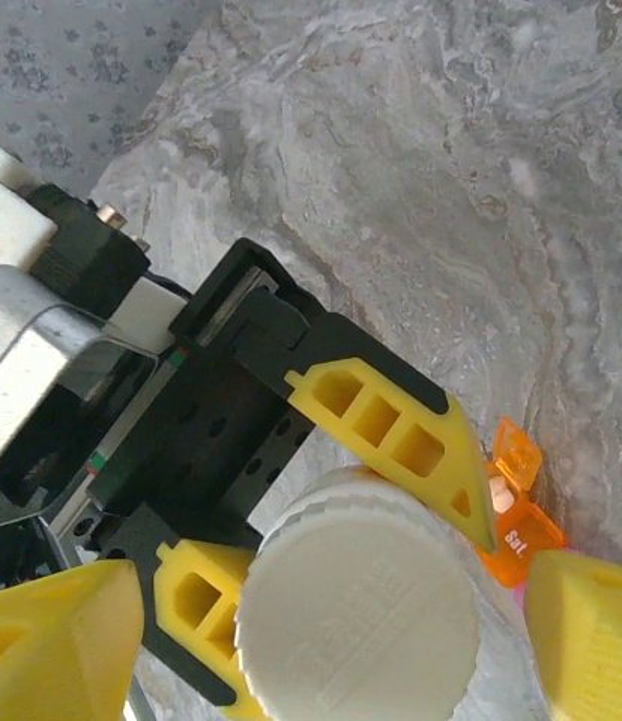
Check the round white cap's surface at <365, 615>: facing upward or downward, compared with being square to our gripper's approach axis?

up

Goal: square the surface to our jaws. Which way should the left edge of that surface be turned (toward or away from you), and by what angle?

turn it toward me by 4 degrees

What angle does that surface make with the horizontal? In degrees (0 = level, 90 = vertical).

30 degrees

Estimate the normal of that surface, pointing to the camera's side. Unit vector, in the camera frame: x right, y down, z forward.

(-0.11, -0.10, -0.99)

